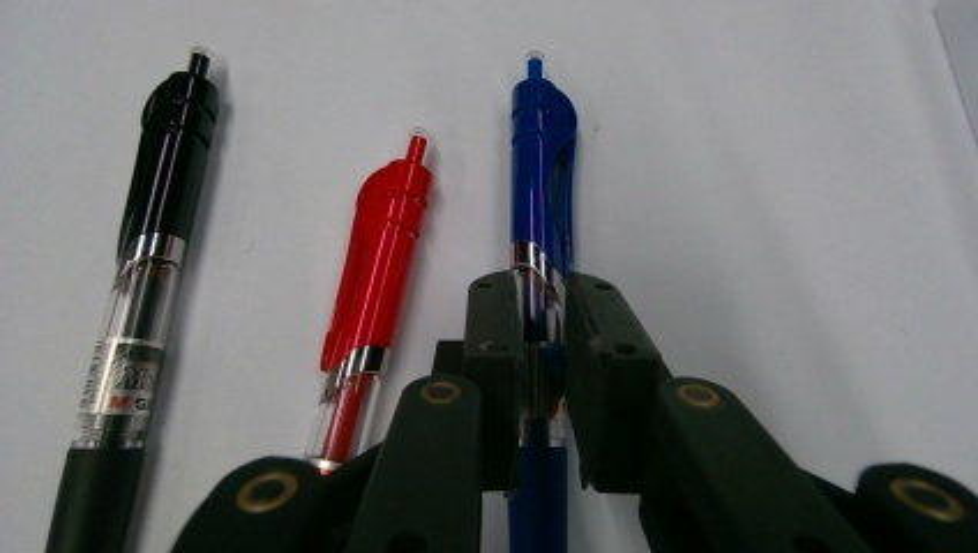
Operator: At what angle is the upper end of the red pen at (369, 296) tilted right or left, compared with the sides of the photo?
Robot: Right by 13 degrees
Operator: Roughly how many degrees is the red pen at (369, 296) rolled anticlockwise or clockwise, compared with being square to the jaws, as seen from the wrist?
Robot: Clockwise by 12 degrees
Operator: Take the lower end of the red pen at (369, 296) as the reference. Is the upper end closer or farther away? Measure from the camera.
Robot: Farther away
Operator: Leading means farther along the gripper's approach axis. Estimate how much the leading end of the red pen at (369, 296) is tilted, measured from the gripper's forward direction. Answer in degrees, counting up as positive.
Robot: 58
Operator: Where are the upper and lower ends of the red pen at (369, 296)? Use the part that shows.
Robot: (410, 129) and (327, 474)
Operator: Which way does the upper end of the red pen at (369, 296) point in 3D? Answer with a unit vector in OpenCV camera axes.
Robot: (0.17, -0.95, 0.24)
